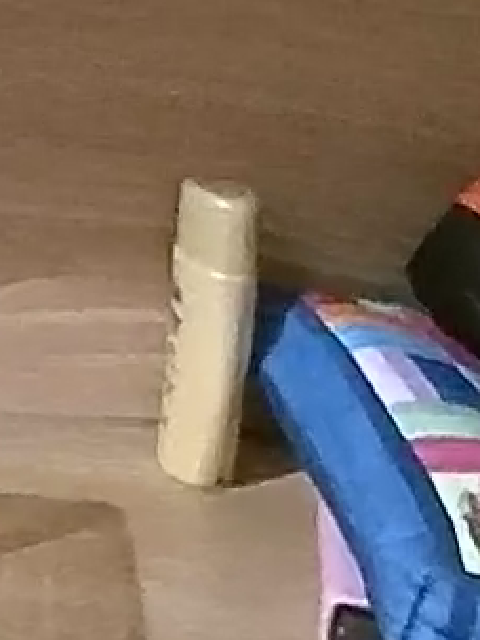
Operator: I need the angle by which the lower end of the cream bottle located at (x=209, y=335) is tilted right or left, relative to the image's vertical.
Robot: 6° left.
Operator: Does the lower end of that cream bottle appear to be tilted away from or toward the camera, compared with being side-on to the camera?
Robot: Away from the camera.
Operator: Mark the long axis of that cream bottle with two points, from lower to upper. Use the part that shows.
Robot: (x=190, y=488) and (x=222, y=182)
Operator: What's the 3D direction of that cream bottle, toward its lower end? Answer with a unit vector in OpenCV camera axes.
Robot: x=-0.14, y=0.93, z=0.33
